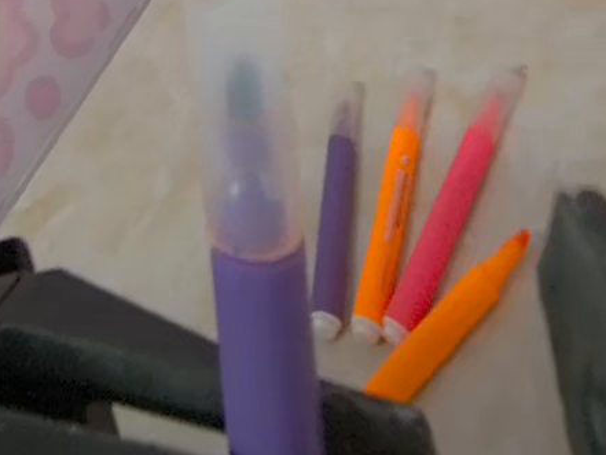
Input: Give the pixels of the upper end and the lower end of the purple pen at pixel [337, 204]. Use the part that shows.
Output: [348, 81] and [326, 341]
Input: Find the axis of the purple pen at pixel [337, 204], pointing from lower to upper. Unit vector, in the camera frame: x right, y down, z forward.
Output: x=0.12, y=-0.79, z=0.60
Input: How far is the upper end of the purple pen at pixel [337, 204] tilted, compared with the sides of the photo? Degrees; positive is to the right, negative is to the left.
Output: 5
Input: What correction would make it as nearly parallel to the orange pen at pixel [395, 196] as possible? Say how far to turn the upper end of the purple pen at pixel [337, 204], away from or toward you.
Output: Turn it 7 deg toward me.
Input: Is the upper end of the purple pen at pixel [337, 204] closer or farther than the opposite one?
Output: Farther.
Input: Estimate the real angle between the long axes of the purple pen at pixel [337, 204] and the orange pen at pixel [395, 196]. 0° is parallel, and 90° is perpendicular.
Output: 12 deg.
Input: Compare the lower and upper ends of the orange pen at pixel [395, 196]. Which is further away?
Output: The upper end.
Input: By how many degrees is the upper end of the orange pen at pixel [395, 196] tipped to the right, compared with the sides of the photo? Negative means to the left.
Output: 12
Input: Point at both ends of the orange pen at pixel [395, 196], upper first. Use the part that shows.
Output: [423, 67] and [365, 339]
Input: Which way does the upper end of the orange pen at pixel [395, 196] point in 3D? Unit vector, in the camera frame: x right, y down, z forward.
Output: x=0.29, y=-0.82, z=0.50
